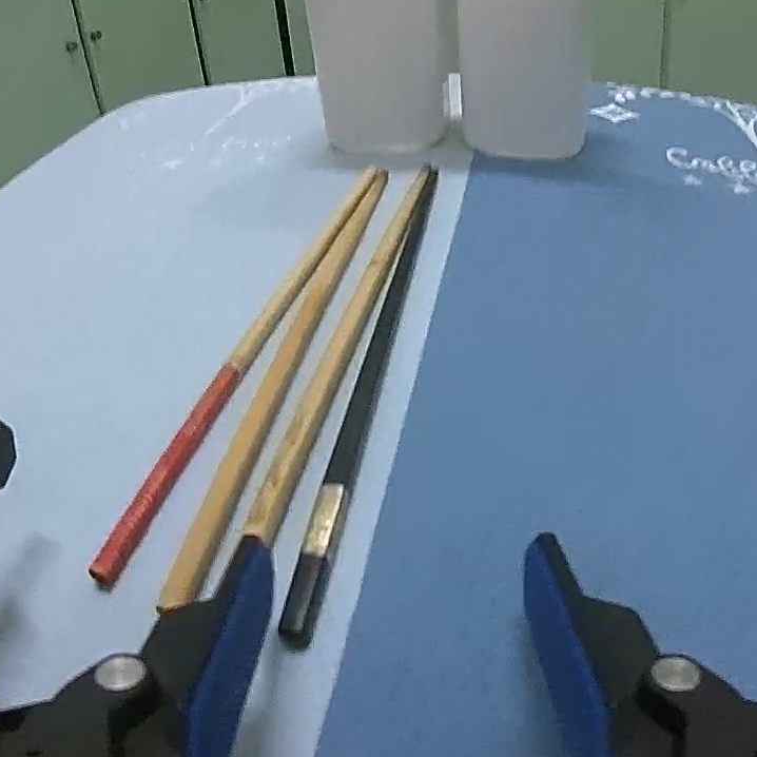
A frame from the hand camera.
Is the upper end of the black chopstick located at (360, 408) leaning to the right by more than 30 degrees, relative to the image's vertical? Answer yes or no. no
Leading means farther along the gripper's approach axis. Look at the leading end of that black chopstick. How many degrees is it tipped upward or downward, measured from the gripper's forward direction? upward by 27 degrees
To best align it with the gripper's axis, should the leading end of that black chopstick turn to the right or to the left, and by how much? turn it to the left by 11 degrees
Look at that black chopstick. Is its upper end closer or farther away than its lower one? farther away
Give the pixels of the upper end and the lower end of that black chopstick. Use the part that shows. (435, 171) and (289, 646)
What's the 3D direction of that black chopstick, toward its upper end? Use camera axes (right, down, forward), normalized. x=0.19, y=-0.64, z=0.75
